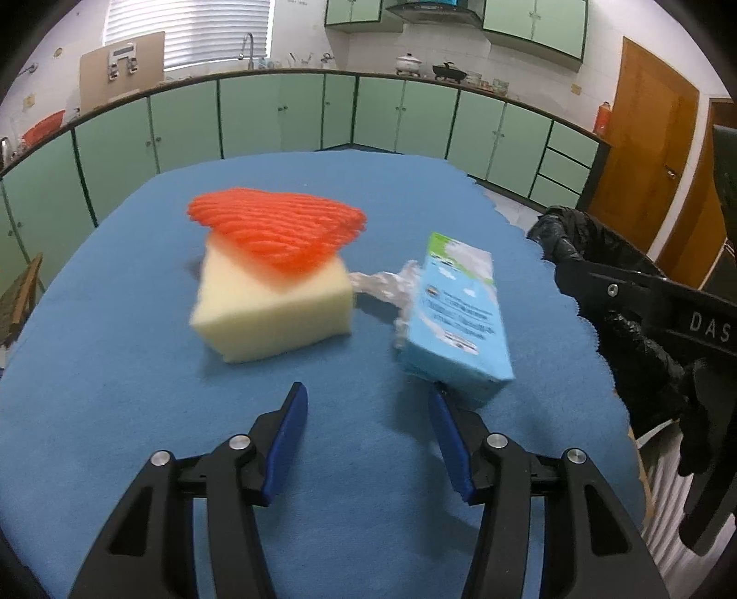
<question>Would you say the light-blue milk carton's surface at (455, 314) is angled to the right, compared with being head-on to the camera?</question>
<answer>Yep</answer>
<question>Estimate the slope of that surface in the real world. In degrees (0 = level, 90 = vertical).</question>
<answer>10°</answer>
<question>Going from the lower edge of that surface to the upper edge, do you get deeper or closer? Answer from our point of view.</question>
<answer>Deeper</answer>
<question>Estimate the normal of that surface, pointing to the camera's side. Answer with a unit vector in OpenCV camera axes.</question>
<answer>(0.23, -0.75, -0.62)</answer>
